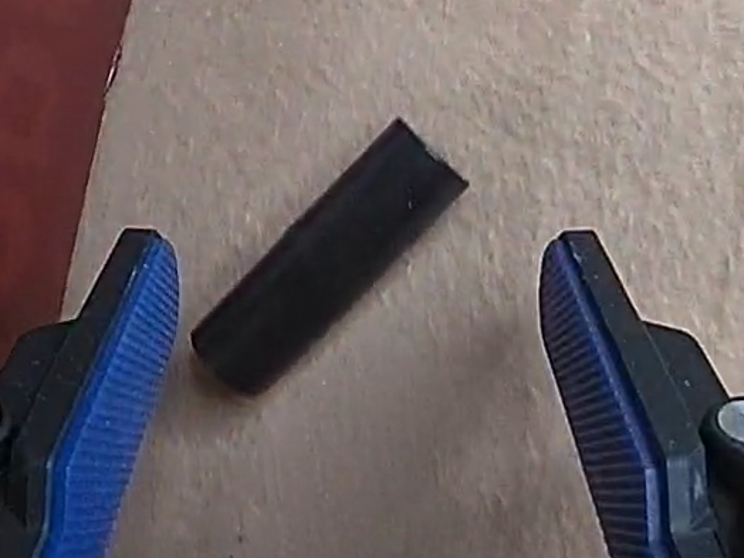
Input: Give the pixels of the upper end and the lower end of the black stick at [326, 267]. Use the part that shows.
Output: [435, 149] and [214, 381]
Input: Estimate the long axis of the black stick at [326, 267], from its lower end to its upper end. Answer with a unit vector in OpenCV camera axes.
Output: x=0.67, y=-0.71, z=-0.22
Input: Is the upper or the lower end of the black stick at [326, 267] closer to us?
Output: upper
